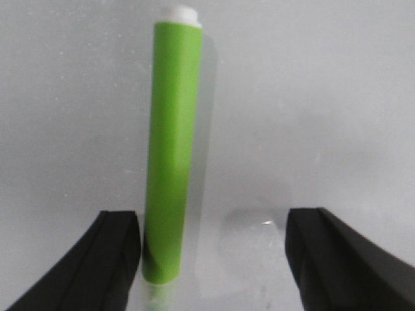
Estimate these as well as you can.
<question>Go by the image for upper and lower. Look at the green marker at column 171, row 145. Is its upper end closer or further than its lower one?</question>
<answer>Closer</answer>
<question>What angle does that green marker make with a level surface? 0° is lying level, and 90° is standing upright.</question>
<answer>1°</answer>
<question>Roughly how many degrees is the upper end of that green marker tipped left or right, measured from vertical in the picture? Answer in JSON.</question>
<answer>{"direction": "right", "degrees": 4}</answer>
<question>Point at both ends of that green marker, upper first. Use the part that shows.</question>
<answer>column 181, row 6 and column 160, row 284</answer>
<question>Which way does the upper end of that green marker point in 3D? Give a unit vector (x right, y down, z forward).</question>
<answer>x=0.10, y=-0.96, z=-0.27</answer>
